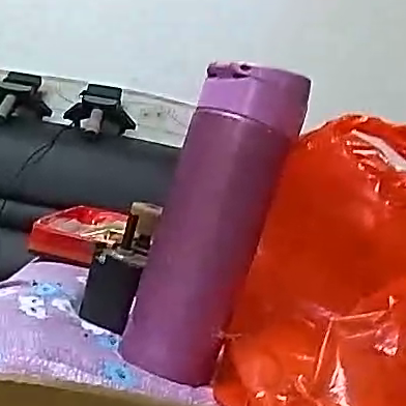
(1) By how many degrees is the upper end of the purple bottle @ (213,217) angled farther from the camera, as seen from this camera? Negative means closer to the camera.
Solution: 3
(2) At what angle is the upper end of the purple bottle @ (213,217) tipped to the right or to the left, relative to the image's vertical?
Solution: To the right by 18 deg.
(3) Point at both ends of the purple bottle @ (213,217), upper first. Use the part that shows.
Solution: (263,62) and (160,377)
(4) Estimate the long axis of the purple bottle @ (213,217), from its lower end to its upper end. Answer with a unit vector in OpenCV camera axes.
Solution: [0.31, -0.95, 0.07]
